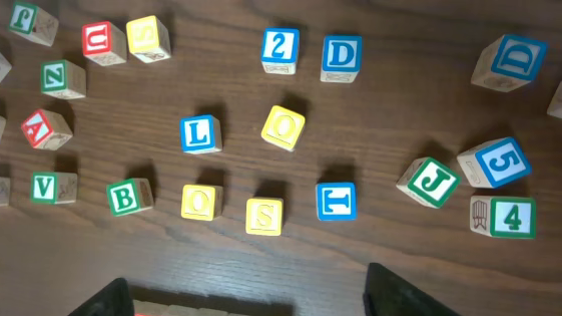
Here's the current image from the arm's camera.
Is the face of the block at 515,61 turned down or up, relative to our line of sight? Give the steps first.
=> Normal (right, down, forward): x=-0.07, y=-0.08, z=-0.99
Result: up
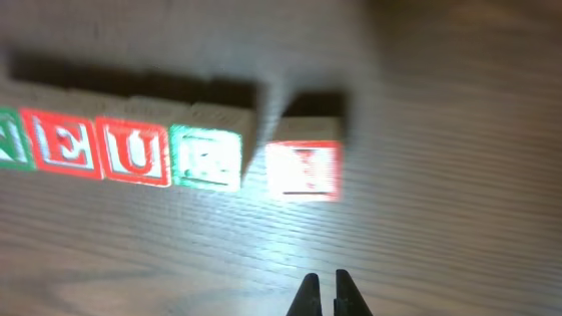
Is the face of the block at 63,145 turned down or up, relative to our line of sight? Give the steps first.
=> Normal (right, down, forward): x=-0.11, y=0.46, z=-0.88
Result: down
